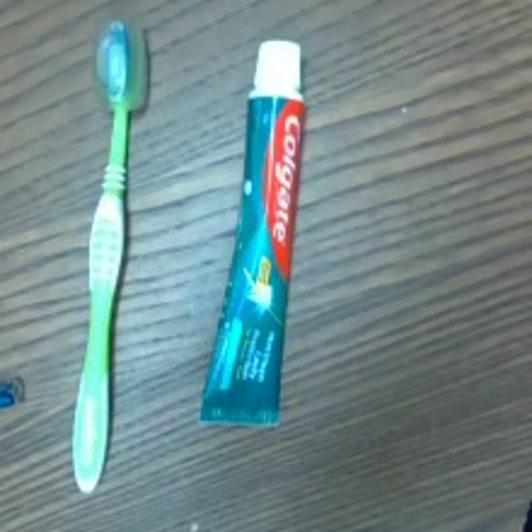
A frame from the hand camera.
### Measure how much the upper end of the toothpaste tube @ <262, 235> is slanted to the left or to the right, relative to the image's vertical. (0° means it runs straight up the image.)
6° to the right

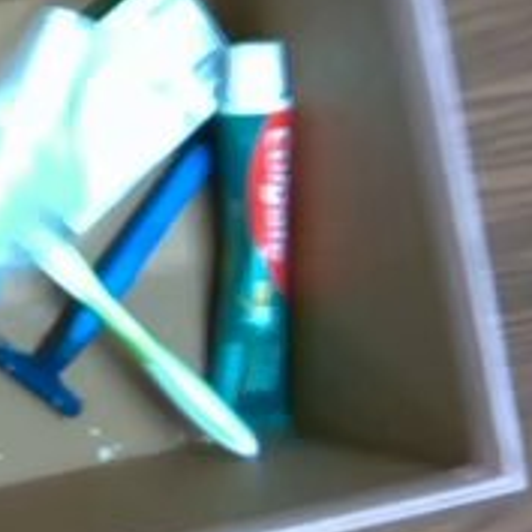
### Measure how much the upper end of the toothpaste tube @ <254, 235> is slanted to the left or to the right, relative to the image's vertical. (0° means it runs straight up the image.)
1° to the right

